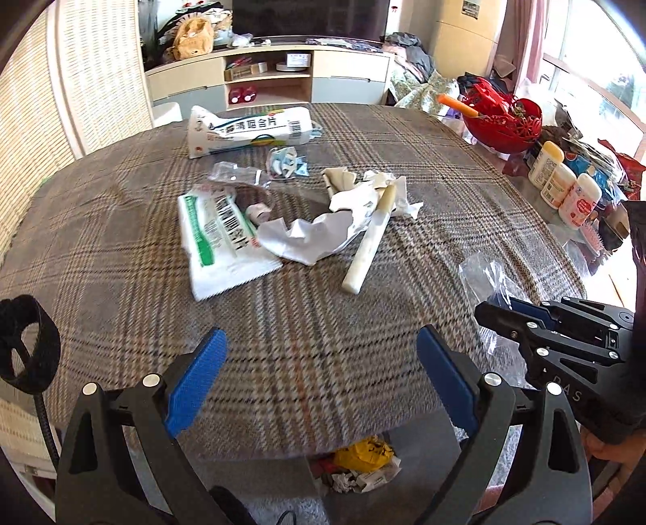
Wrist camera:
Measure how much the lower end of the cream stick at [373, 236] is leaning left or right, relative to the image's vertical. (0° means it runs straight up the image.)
Left by 22 degrees.
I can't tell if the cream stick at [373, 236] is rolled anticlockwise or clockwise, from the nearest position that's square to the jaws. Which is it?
Clockwise.
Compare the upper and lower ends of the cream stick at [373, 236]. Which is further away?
Upper.
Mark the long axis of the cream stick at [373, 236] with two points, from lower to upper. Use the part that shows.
[349, 293] and [395, 179]
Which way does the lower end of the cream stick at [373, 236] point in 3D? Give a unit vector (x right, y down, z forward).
[-0.41, 0.86, -0.29]
